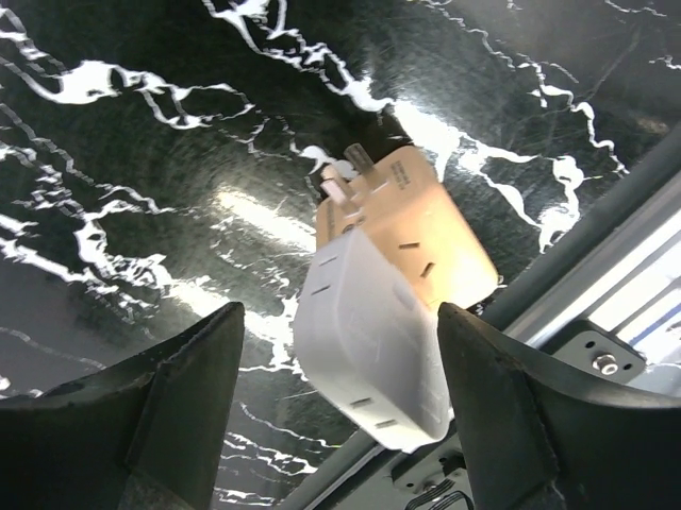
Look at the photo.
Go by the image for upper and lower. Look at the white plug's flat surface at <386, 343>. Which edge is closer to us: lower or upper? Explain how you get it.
Normal (right, down, forward): [0.75, -0.36, -0.56]
Result: The lower edge.

